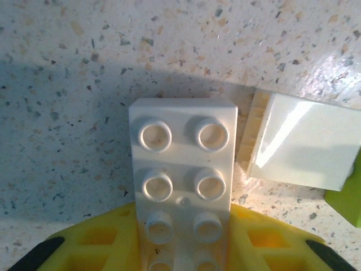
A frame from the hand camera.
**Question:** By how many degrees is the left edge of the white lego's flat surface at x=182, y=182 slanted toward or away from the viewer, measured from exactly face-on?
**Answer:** toward by 1°

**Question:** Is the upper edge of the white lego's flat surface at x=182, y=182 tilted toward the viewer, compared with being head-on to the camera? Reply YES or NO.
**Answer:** YES

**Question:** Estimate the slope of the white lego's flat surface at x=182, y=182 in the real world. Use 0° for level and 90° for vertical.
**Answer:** 3°

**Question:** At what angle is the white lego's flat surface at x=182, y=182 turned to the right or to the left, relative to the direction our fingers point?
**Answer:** right by 2°

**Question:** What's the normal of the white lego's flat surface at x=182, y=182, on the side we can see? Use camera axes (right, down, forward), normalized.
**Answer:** (0.01, 0.25, -0.97)

